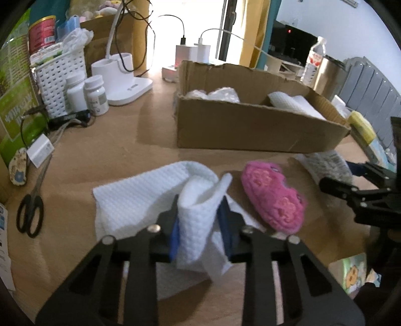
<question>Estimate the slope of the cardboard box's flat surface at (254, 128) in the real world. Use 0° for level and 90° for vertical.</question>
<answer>81°</answer>
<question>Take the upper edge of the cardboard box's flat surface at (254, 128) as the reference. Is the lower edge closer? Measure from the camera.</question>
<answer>no</answer>
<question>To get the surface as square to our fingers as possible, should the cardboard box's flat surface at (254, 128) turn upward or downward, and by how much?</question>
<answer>turn it upward by 45°</answer>
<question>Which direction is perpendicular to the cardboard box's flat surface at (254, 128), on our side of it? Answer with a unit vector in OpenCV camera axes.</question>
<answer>[0.04, 0.87, -0.49]</answer>
